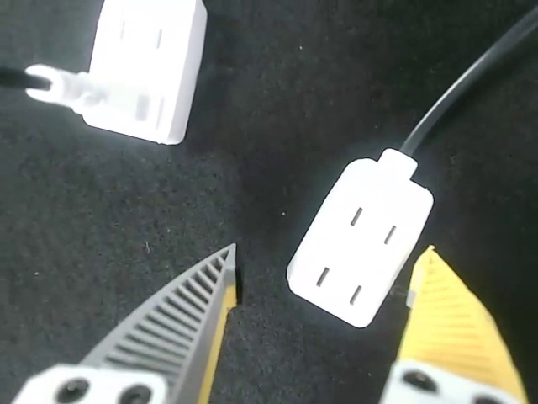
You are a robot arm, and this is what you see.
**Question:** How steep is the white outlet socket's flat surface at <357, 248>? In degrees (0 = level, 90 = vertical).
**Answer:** 5 deg

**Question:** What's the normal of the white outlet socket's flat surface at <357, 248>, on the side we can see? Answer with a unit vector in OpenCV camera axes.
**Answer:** (-0.06, 0.01, -1.00)

